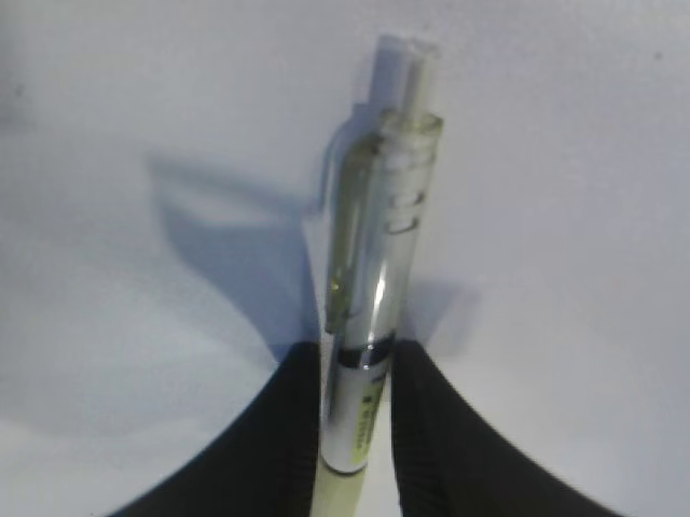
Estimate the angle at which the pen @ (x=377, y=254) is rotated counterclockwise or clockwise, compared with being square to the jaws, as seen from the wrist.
CW by 7°
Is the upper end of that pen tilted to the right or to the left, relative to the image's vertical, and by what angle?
right by 11°
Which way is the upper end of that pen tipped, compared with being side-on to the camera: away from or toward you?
toward
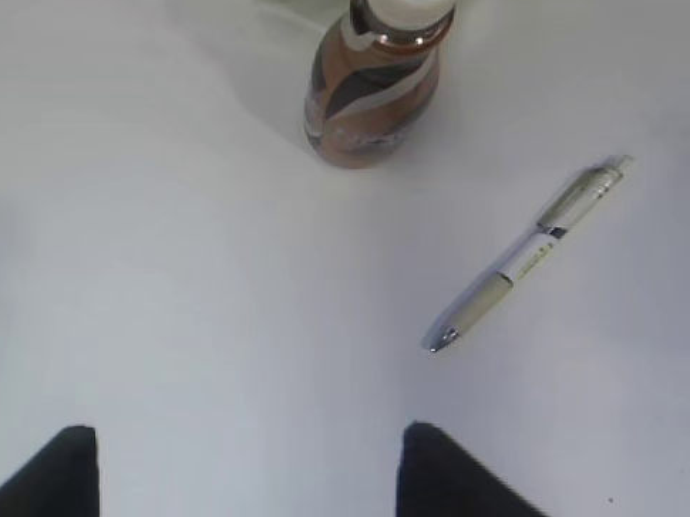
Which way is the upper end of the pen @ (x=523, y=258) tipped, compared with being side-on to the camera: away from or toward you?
away
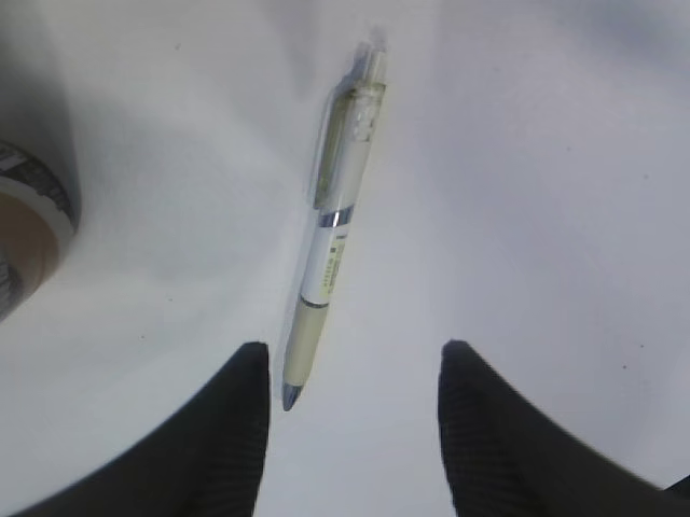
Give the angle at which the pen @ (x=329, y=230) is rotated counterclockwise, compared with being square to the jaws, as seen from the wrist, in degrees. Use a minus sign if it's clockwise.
-12
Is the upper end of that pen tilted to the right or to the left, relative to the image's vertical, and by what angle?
right by 13°
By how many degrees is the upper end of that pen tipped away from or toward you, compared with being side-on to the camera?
toward by 23°
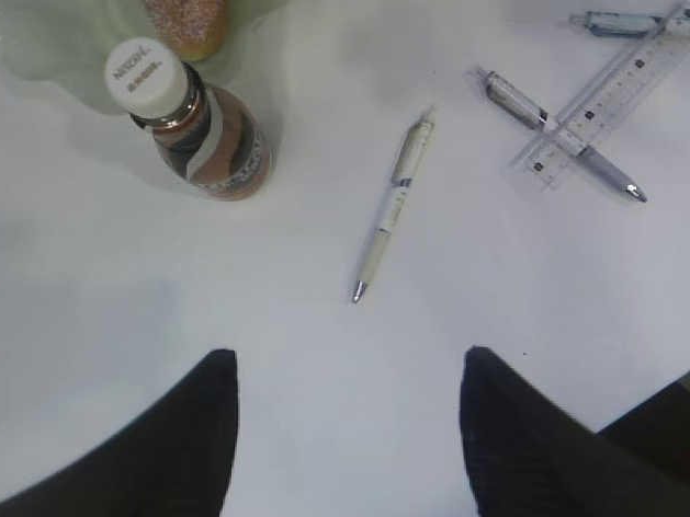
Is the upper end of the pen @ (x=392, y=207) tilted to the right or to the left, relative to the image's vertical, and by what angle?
right by 20°
